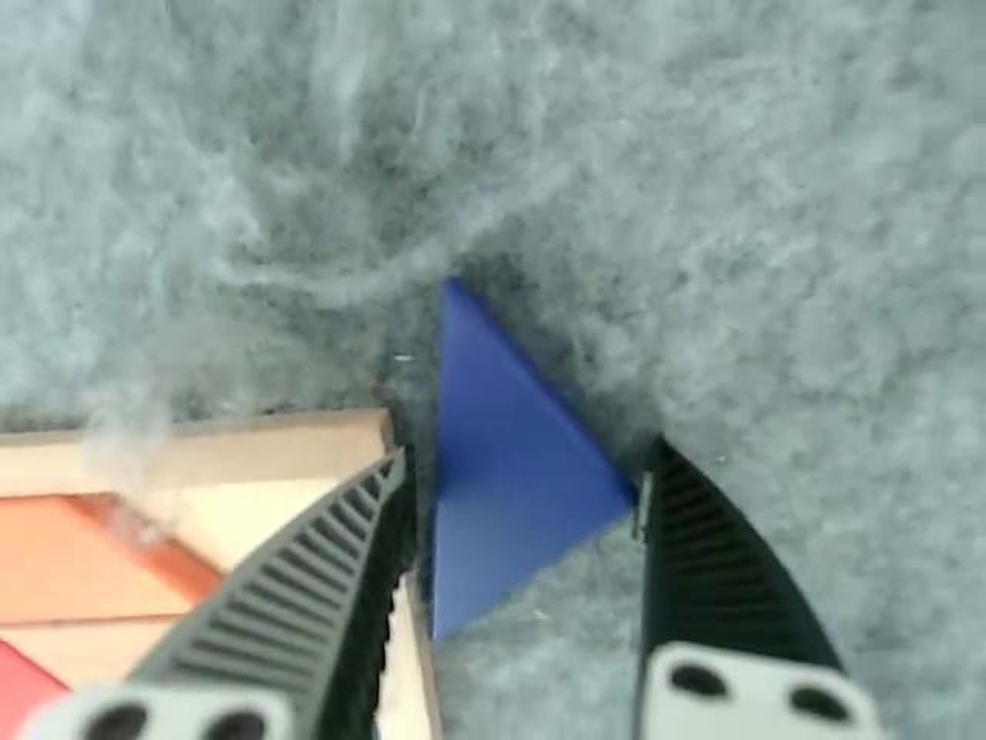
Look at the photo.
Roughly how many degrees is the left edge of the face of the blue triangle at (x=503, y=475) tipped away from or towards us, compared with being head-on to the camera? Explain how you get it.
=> Normal (right, down, forward): x=-0.08, y=0.32, z=-0.95
Result: Away by 4 degrees.
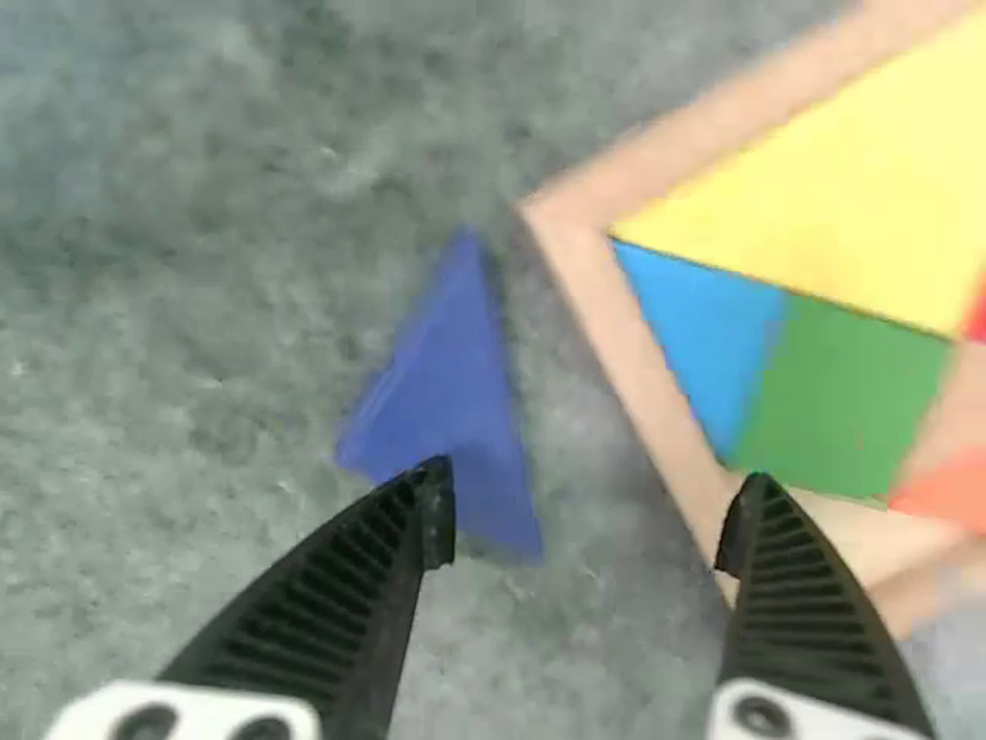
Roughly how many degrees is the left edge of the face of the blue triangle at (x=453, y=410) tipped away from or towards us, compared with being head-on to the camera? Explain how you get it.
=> Normal (right, down, forward): x=0.07, y=0.33, z=-0.94
Result: Towards by 1 degree.
